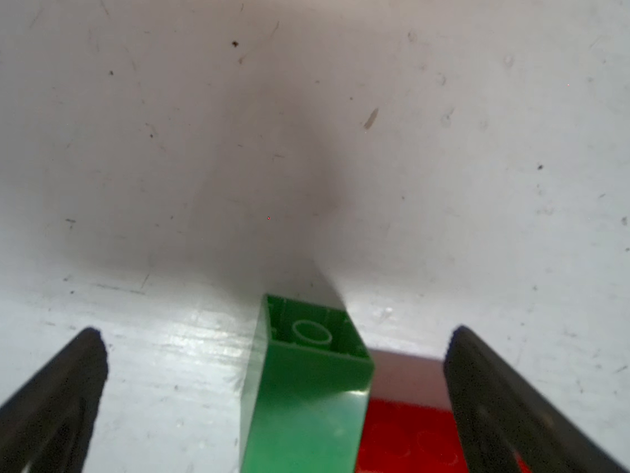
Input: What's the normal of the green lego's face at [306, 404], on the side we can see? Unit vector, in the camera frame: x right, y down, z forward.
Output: [0.18, 0.25, -0.95]
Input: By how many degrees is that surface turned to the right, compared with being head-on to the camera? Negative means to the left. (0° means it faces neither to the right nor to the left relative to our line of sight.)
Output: 10
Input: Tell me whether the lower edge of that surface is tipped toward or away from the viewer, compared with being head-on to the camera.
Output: Away
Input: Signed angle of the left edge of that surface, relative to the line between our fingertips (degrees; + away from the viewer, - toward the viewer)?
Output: -3
